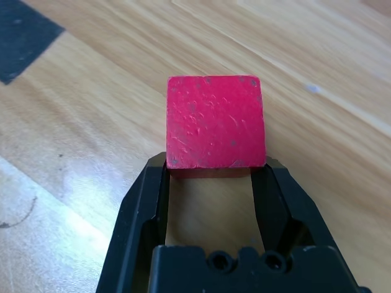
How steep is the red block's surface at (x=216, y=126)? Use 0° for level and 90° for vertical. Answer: 3°
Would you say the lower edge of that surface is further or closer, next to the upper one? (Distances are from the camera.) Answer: Closer
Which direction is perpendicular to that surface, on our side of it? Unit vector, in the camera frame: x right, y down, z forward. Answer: [0.04, -0.23, -0.97]
